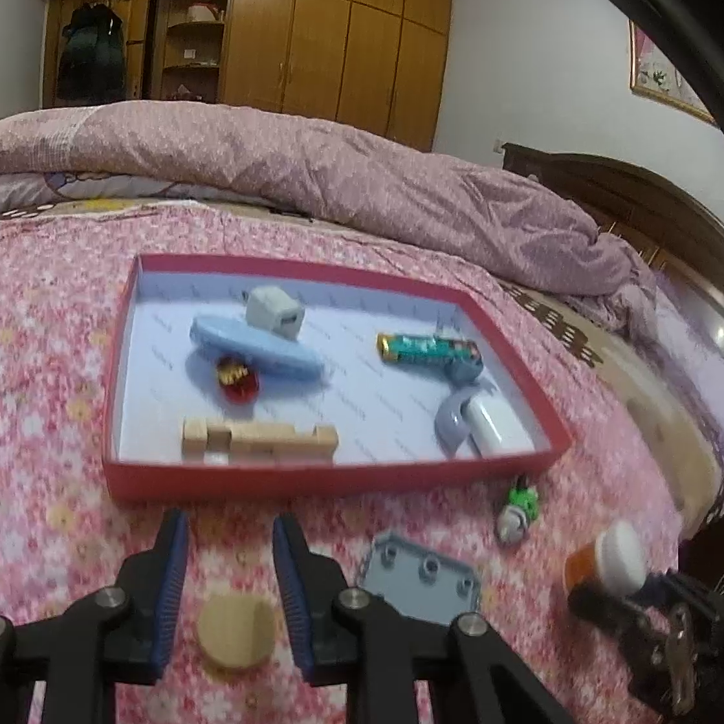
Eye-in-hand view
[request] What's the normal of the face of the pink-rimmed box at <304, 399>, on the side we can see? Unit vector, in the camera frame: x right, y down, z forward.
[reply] x=0.35, y=-0.74, z=-0.58
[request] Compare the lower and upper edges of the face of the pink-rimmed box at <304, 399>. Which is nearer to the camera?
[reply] the lower edge
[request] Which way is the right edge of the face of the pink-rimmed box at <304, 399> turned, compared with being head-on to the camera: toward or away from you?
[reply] away
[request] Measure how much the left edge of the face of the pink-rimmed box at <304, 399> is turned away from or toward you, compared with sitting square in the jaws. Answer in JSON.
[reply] {"direction": "toward", "degrees": 6}
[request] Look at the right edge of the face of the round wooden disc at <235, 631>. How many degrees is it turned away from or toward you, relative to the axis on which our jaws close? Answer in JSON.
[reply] {"direction": "away", "degrees": 5}
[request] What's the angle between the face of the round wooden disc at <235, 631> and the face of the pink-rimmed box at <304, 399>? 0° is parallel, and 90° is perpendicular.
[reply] 4 deg
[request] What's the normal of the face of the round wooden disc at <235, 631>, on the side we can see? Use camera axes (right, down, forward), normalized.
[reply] x=0.35, y=-0.69, z=-0.63
